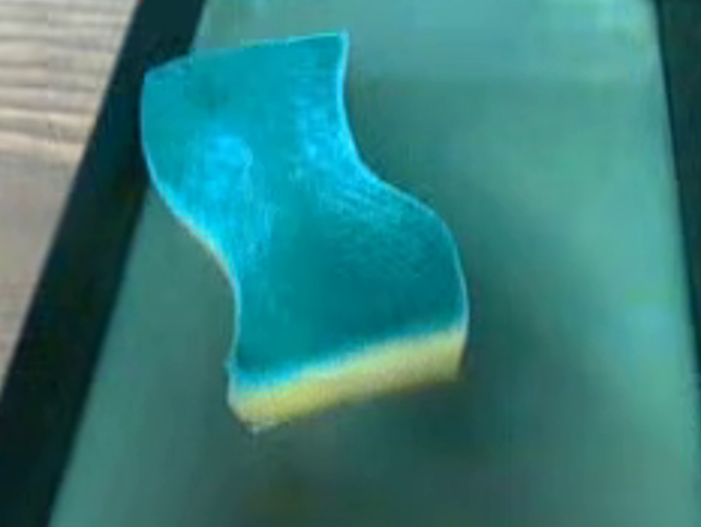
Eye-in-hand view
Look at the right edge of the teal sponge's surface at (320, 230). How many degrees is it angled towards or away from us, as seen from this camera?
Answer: Towards us by 2 degrees
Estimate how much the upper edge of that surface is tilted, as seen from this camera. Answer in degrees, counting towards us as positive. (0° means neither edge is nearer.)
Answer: -32
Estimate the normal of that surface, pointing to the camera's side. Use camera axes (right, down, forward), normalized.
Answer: x=0.00, y=-0.50, z=-0.86
